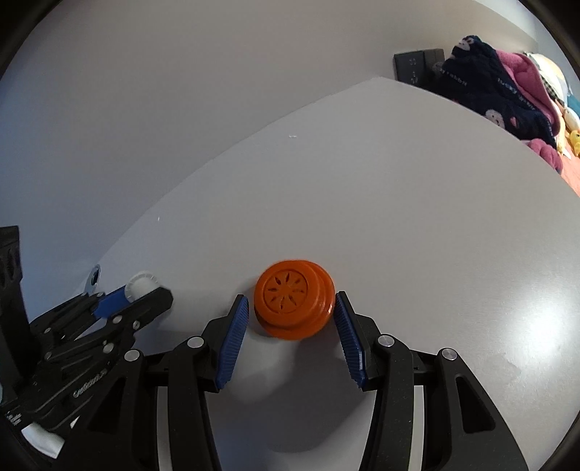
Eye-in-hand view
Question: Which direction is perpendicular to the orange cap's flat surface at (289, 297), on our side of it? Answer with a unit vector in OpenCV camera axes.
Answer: (-0.29, -0.52, -0.80)

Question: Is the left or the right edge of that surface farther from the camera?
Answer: Left

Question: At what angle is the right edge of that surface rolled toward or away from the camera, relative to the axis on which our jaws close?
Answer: Toward by 17 deg

